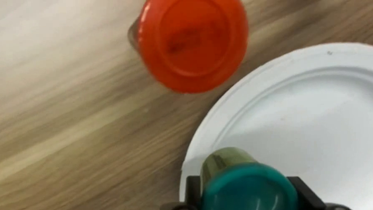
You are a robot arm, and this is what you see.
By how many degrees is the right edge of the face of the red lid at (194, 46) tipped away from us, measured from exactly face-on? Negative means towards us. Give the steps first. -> Normal (right, down, forward): (0.10, 0.17, -0.98)
Result: 7
